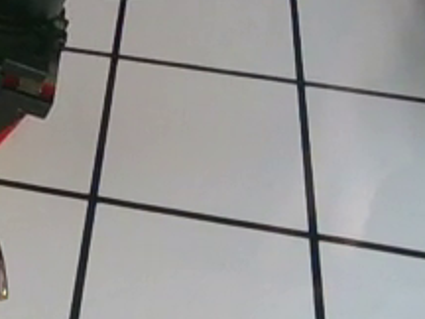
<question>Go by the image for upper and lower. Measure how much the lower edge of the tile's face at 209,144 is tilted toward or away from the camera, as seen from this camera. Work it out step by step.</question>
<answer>Normal (right, down, forward): (0.20, -0.64, -0.75)
Result: 41 degrees toward</answer>
